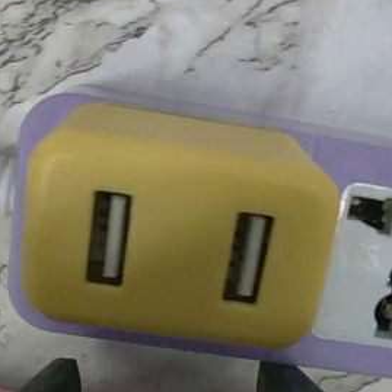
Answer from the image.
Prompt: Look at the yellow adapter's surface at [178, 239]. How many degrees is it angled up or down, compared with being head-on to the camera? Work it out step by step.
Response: Normal (right, down, forward): [0.07, 0.20, -0.98]
Result: 16 degrees down

